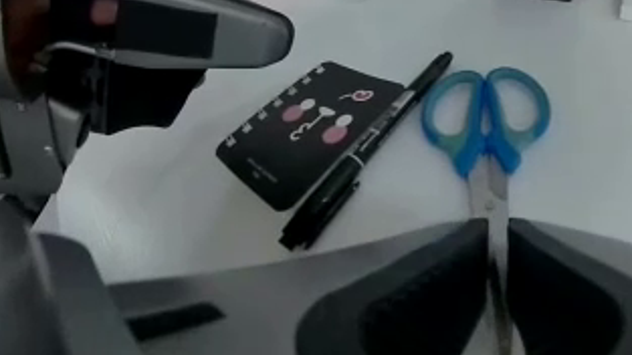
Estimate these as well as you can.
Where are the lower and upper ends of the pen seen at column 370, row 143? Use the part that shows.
column 287, row 247 and column 449, row 51
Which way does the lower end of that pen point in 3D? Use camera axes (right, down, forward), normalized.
[-0.63, 0.74, -0.23]
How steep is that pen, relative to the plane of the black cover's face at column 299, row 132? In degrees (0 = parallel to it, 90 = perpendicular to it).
0°
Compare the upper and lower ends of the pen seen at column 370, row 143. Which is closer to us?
the lower end
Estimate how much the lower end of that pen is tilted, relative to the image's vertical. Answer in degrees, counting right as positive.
-40
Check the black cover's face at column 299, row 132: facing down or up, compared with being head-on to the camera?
up
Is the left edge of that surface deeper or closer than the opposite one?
deeper
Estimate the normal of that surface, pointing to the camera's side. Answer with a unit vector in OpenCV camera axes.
[-0.41, -0.57, -0.72]
